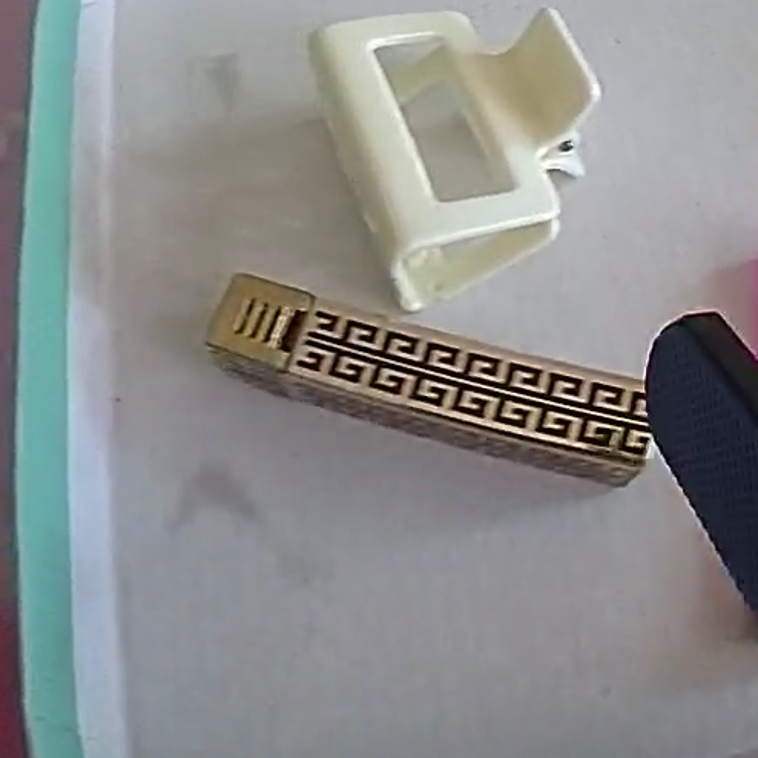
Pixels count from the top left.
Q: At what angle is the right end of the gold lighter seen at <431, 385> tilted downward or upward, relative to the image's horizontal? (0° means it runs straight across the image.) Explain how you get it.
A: Ends: right <652, 439>; left <212, 319>
Result: 15° downward
